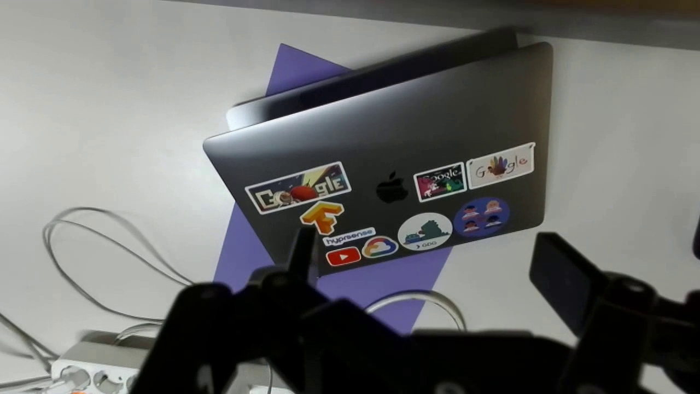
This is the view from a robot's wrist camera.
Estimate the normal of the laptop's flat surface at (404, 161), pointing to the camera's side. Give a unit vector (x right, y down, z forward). x=0.06, y=0.62, z=-0.79
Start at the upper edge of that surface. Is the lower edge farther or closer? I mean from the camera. farther
